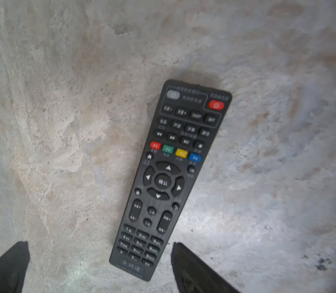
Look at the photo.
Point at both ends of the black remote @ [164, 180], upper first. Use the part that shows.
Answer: [199, 84] and [129, 276]
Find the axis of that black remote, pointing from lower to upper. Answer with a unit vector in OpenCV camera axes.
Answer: (0.31, -0.93, -0.18)
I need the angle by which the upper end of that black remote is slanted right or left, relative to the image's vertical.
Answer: 20 degrees right
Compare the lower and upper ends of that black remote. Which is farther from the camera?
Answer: lower
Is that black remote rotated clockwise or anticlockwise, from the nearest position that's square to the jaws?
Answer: clockwise
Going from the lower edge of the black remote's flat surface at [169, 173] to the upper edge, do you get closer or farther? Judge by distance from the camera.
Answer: closer
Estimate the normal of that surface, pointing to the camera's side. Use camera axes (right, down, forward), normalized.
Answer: (0.09, 0.22, -0.97)
